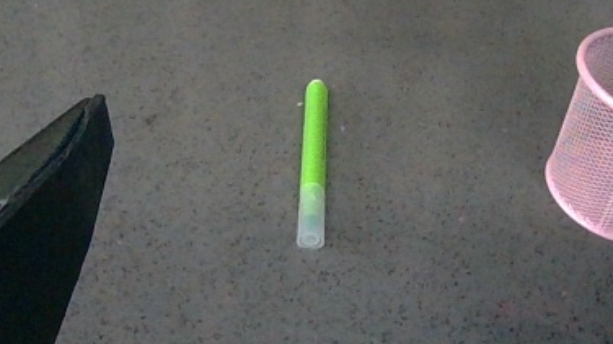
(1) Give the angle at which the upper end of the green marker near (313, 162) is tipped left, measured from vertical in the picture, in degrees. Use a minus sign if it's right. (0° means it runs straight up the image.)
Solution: -3
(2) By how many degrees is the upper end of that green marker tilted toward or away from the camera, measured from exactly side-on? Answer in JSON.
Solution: {"direction": "away", "degrees": 42}
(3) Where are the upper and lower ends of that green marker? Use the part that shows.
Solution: (317, 80) and (309, 248)
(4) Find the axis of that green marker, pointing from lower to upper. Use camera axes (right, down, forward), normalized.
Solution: [0.04, -0.76, 0.65]
